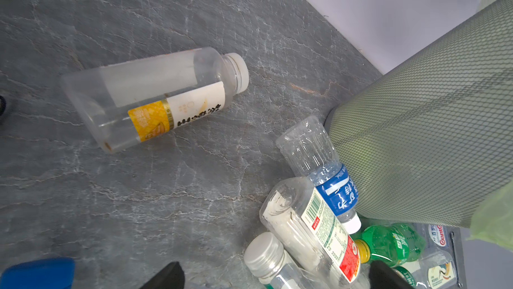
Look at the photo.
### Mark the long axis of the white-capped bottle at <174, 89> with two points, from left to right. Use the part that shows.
<81, 119> and <246, 65>

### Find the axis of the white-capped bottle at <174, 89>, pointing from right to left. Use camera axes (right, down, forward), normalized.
(-0.71, 0.44, -0.55)

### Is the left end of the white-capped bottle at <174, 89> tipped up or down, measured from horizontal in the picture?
down

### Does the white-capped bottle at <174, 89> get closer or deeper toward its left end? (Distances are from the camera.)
closer

